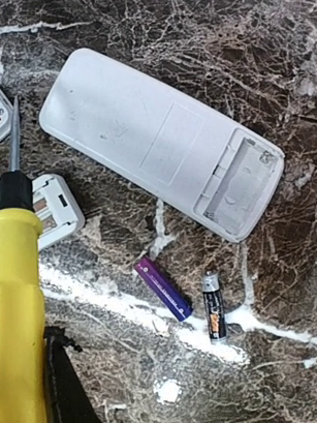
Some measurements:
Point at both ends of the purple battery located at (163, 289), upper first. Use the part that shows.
(139, 260) and (187, 317)

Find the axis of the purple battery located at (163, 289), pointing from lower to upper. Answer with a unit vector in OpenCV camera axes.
(-0.68, -0.73, 0.00)

